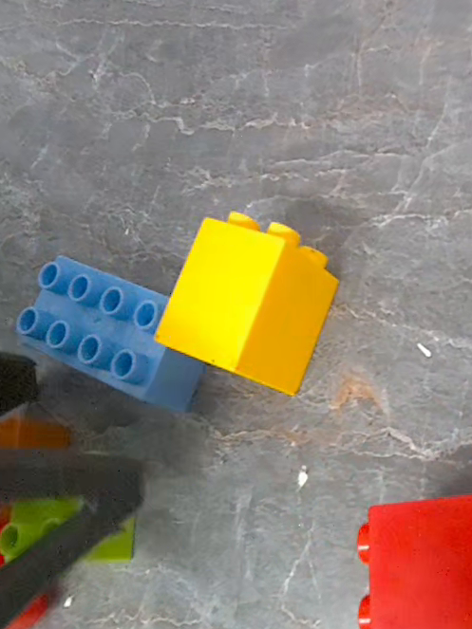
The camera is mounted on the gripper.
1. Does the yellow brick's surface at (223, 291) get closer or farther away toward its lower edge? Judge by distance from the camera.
closer
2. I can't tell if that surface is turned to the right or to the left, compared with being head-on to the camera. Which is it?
left
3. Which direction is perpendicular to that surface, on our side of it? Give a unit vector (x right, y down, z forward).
[-0.60, -0.32, -0.74]
